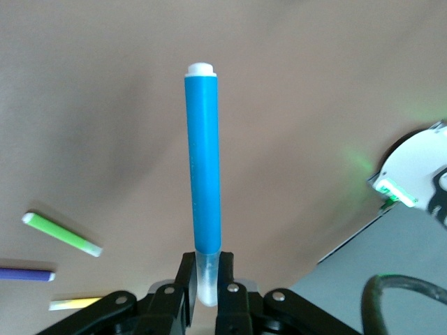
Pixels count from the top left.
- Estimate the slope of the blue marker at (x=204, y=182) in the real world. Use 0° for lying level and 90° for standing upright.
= 19 deg
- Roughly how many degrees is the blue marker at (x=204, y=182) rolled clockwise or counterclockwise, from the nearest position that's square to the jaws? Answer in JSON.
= {"direction": "none", "degrees": 0}
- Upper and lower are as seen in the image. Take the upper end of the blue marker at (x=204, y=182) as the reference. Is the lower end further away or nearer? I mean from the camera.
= Further away
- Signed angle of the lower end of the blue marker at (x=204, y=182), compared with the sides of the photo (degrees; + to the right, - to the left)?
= 2
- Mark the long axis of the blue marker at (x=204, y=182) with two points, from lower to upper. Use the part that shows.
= (x=209, y=306) and (x=200, y=63)
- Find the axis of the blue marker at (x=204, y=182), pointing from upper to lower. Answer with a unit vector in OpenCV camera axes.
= x=0.01, y=0.94, z=0.34
